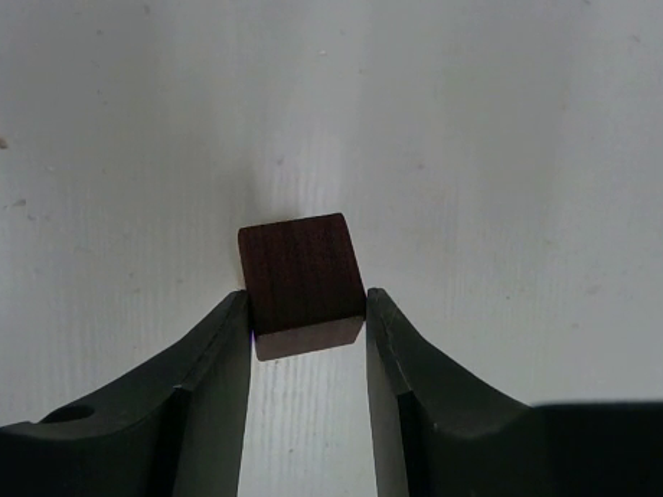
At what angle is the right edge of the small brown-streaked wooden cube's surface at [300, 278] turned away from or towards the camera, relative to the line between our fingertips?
away by 7°
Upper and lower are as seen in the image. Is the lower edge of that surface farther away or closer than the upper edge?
closer
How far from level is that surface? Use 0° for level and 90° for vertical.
31°
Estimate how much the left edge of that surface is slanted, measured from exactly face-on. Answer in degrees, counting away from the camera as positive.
-3
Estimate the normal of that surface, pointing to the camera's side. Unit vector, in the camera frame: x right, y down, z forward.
(0.11, -0.35, -0.93)
